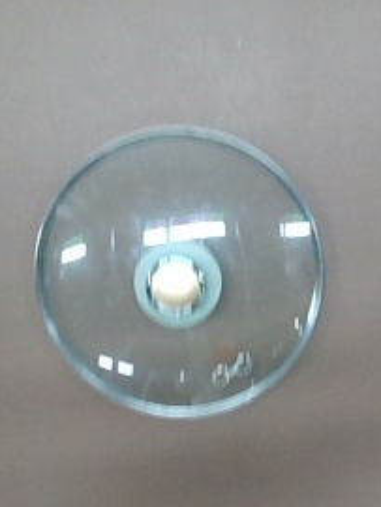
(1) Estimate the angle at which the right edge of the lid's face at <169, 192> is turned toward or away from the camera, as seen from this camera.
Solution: 5° toward
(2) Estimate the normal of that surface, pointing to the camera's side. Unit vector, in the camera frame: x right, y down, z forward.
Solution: x=-0.06, y=0.08, z=-1.00
